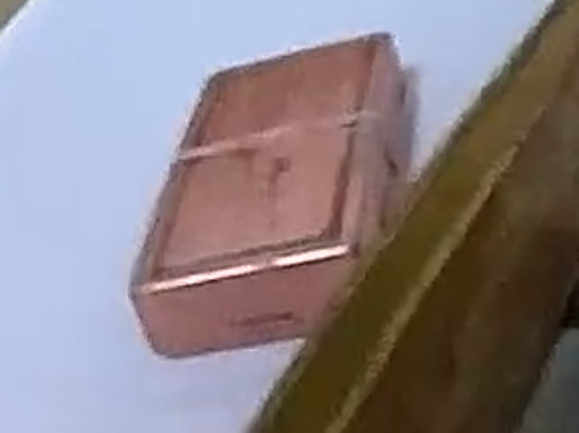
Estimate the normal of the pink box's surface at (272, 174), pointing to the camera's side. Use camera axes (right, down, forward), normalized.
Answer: (-0.30, -0.78, -0.55)
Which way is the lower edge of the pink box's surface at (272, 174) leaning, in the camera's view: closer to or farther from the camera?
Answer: closer
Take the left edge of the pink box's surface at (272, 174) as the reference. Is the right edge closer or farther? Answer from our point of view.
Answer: closer
